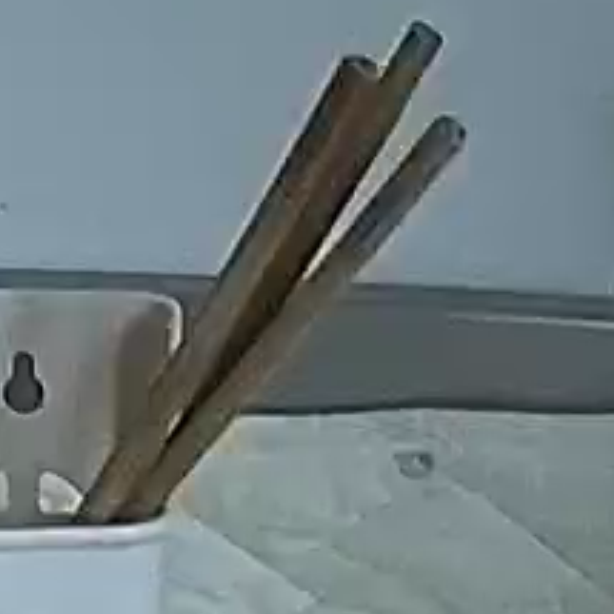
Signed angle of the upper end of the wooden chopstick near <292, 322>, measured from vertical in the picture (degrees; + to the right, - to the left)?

40

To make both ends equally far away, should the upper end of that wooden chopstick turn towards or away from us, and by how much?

Turn it away from us by 34°.

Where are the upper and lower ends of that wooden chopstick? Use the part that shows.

<456, 122> and <124, 520>

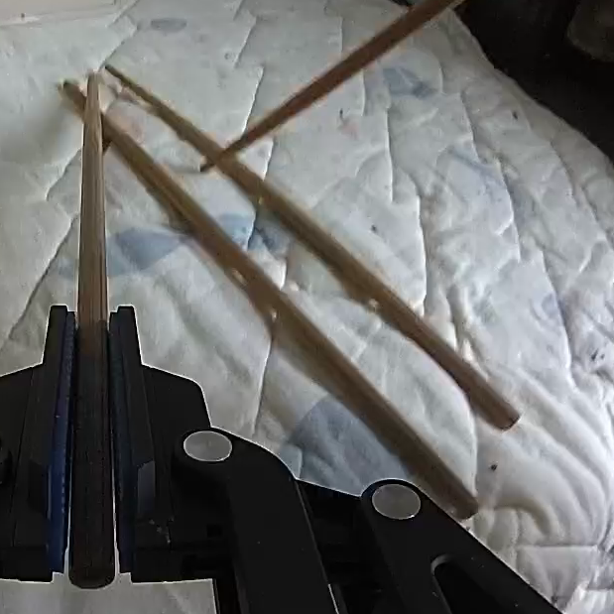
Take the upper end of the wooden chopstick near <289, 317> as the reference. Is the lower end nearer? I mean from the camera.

Yes.

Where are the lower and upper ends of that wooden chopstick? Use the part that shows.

<471, 515> and <100, 120>

